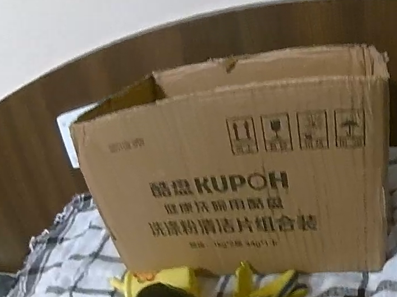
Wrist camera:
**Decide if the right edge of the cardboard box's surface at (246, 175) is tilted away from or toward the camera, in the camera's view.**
toward

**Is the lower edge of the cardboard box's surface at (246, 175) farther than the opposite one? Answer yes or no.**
yes

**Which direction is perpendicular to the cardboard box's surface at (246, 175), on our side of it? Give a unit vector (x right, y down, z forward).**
x=-0.36, y=0.43, z=-0.83

